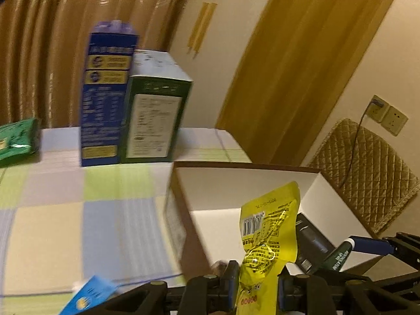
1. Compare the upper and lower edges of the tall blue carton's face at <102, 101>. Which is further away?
the lower edge
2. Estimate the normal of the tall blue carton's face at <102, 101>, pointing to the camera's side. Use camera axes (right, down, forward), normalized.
x=0.39, y=0.59, z=-0.71
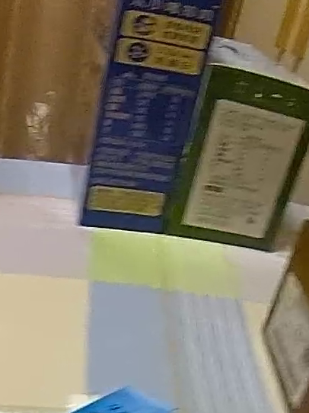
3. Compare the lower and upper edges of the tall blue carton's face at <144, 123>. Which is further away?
the lower edge
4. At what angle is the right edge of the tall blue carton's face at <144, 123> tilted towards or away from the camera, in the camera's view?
9 deg away from the camera
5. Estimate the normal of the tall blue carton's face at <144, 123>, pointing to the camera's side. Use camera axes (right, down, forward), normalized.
x=0.16, y=0.44, z=-0.88
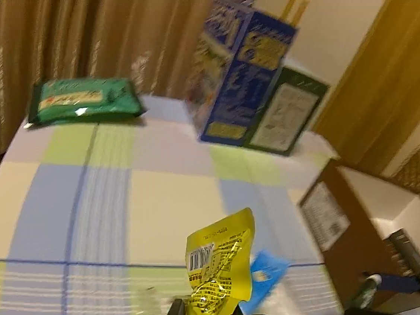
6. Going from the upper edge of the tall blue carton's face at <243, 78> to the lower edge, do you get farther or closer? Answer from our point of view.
farther
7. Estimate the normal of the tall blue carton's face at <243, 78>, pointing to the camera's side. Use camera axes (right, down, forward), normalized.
x=0.26, y=0.61, z=-0.75
